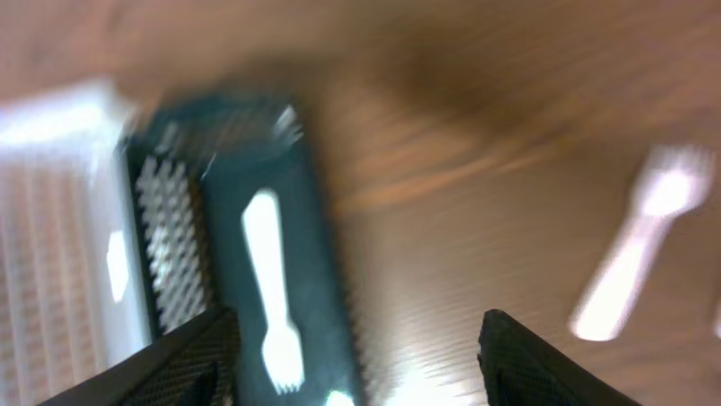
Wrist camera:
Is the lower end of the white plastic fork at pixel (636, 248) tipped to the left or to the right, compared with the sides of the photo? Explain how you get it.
Ends: lower (587, 341); upper (691, 145)
Result: to the left
